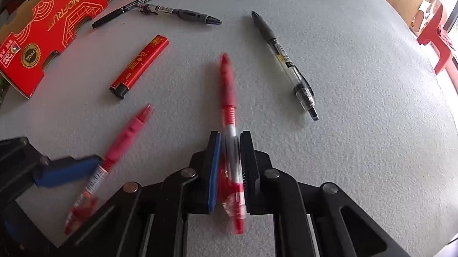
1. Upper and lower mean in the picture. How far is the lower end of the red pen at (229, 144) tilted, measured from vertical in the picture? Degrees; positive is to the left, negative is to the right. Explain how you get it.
Ends: lower (234, 234); upper (225, 53)
Result: -3
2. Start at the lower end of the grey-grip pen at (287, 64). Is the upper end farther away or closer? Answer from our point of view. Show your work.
Ends: upper (252, 11); lower (317, 119)
Axis, lower to upper (right, down, forward): x=-0.29, y=-0.89, z=0.35
Result: farther away
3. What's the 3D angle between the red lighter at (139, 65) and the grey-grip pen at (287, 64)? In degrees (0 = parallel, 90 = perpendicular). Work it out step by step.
Ends: upper (165, 36); lower (114, 95)
Axis, lower to upper (right, down, forward): x=0.42, y=-0.84, z=0.33
Other ends: upper (252, 11); lower (317, 119)
Other axis, lower to upper: x=-0.29, y=-0.89, z=0.35
Result: 42 degrees
